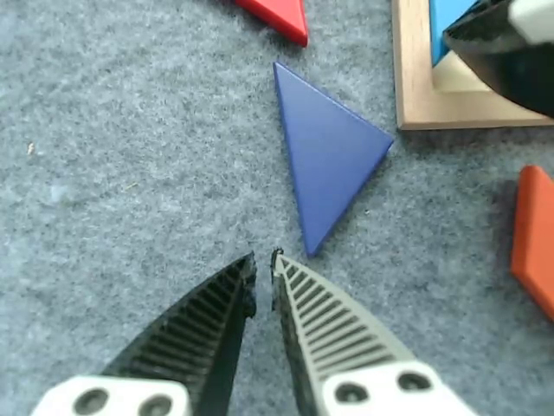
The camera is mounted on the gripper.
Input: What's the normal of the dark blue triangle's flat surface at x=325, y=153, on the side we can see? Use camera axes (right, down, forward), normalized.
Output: [-0.06, -0.04, -1.00]
